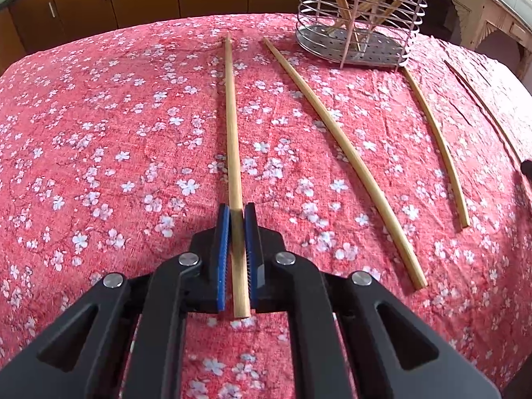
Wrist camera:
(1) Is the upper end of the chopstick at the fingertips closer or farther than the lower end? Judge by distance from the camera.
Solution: Farther
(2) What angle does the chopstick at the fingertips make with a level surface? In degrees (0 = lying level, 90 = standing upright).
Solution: 0 deg
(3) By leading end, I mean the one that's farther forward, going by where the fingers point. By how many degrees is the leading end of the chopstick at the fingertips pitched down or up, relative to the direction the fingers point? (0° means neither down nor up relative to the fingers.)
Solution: Up by 36 deg
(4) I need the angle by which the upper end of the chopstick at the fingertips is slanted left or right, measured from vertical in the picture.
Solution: Left by 3 deg
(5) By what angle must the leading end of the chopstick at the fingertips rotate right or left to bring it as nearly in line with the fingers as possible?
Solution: Turn it right by 3 deg
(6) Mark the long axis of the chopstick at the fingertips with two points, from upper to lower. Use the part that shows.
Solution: (x=227, y=36) and (x=242, y=318)
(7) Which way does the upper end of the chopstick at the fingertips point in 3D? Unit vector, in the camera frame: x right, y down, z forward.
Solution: (-0.11, -0.89, 0.44)
